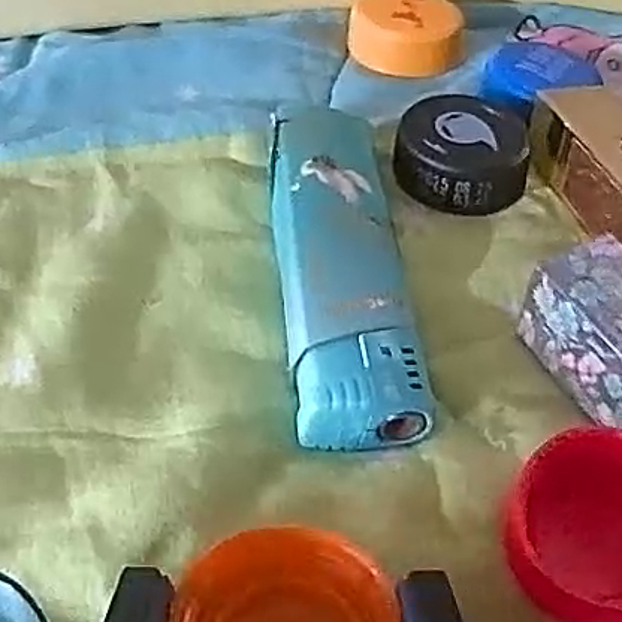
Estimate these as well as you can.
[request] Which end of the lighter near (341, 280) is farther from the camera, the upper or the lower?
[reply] upper
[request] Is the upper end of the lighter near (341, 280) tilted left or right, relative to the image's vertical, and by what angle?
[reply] 10 deg left
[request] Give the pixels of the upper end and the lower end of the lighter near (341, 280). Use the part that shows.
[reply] (311, 107) and (370, 454)
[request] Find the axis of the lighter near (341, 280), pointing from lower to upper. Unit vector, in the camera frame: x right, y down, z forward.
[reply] x=-0.10, y=-0.74, z=0.66
